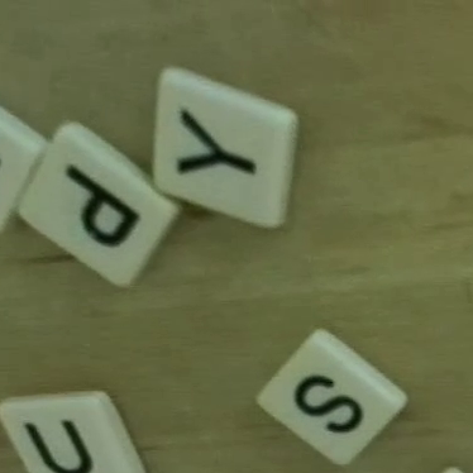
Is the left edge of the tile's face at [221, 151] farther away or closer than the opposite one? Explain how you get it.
Normal (right, down, forward): (-0.45, 0.26, -0.85)
Result: farther away
